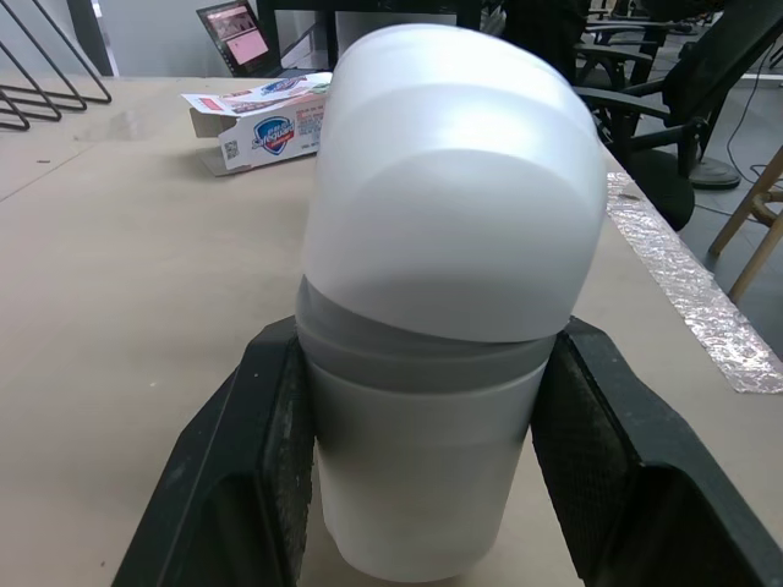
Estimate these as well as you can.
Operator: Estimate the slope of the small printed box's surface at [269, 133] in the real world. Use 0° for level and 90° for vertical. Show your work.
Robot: Normal (right, down, forward): (0.66, 0.42, -0.63)
Up: (0.01, -0.81, -0.59)
Result: 88°
